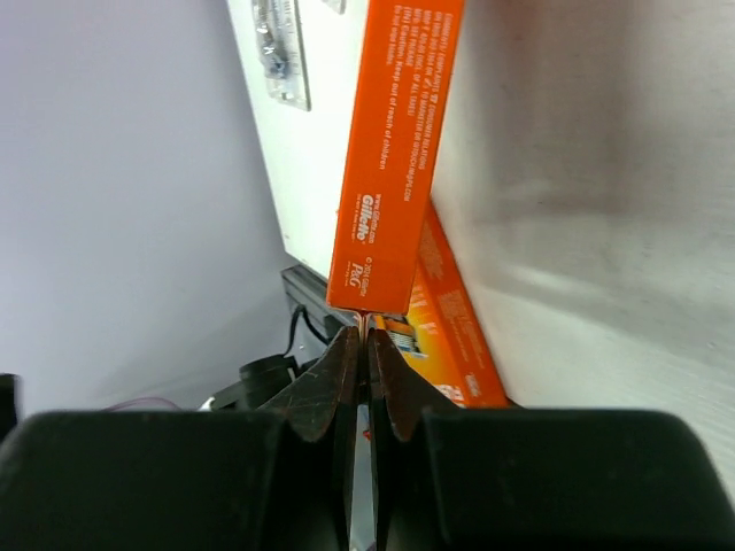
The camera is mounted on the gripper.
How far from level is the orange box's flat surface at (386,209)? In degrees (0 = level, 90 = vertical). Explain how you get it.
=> Normal (right, down, forward): (0.00, 0.22, -0.97)
Up: (-0.88, 0.29, -0.37)
Result: 65 deg
